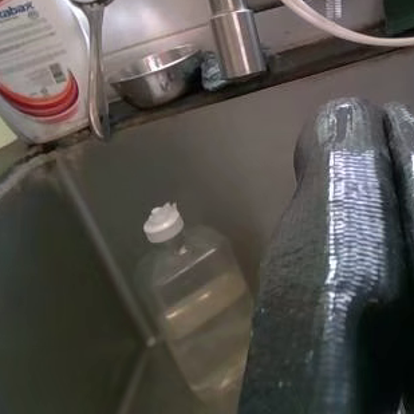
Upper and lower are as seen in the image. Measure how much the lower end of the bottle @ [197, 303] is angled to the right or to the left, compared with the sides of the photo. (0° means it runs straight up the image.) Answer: right by 19 deg
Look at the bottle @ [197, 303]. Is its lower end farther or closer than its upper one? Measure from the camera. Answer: farther
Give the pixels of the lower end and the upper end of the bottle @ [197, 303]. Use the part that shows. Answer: [233, 411] and [164, 204]
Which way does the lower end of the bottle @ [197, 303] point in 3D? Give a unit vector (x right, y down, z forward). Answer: [0.29, 0.89, 0.36]
